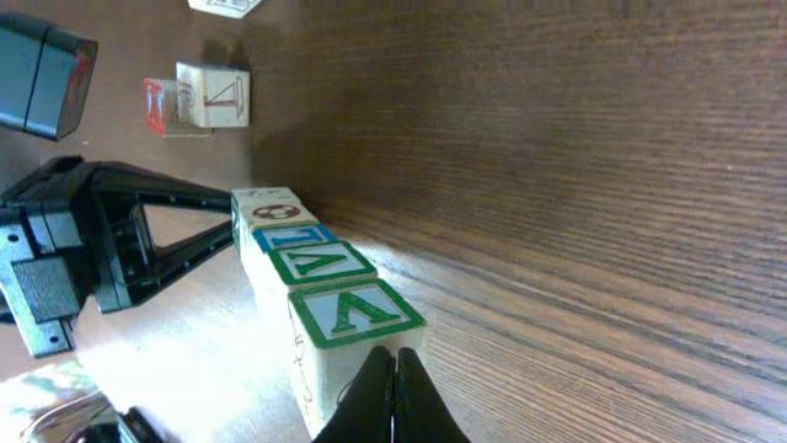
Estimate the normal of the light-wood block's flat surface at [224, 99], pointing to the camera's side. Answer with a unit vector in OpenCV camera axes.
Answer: (0.75, 0.35, -0.55)
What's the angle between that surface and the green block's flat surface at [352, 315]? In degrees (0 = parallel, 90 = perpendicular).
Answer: 84°.
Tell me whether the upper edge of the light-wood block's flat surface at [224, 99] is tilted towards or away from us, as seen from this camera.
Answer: Towards us.
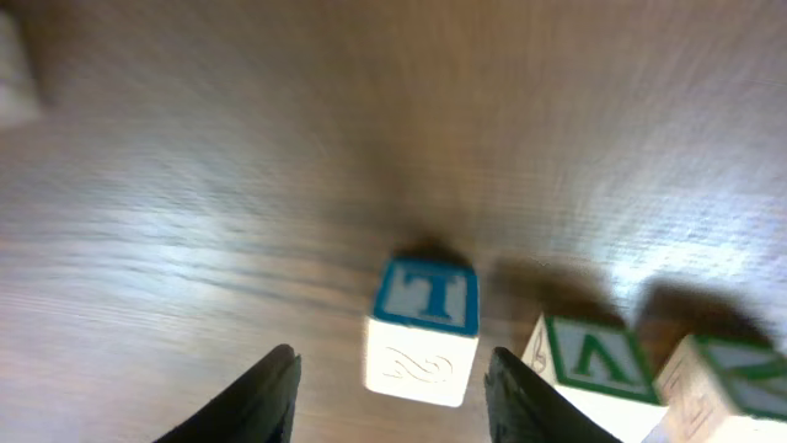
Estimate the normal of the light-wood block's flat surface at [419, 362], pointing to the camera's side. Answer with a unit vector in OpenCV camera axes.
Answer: (-0.17, 0.50, -0.85)
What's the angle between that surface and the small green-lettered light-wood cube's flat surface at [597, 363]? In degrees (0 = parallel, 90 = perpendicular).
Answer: 89°.
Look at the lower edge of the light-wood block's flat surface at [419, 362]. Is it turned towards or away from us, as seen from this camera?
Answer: Away from us.
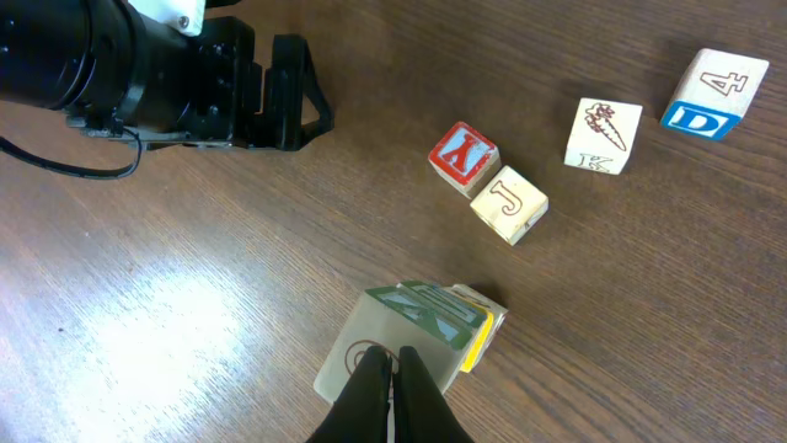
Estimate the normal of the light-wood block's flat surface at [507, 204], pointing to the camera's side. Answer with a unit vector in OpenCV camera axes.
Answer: (-0.33, -0.19, -0.92)
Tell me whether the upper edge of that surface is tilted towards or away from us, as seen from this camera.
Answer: Away from us.
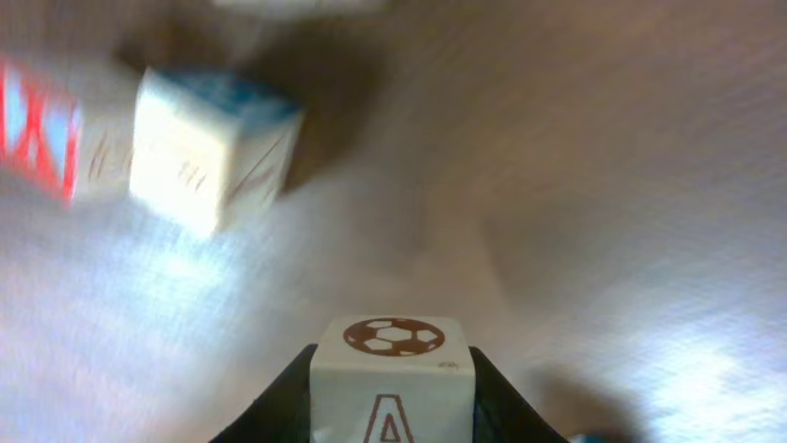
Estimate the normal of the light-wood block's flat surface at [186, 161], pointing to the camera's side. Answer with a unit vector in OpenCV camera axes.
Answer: (-0.31, 0.36, -0.88)
